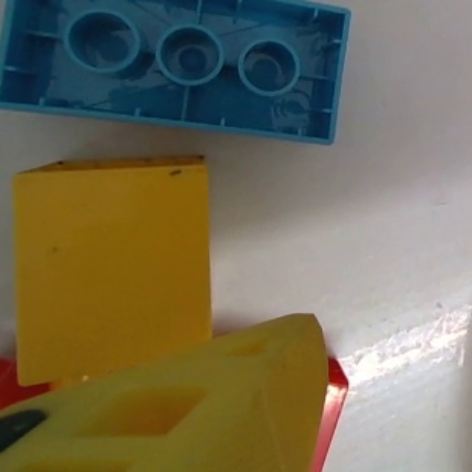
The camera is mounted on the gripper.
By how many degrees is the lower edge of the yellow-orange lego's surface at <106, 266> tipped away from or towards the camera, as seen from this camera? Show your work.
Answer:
Normal (right, down, forward): (0.03, 0.19, -0.98)
Result: away from the camera by 13°
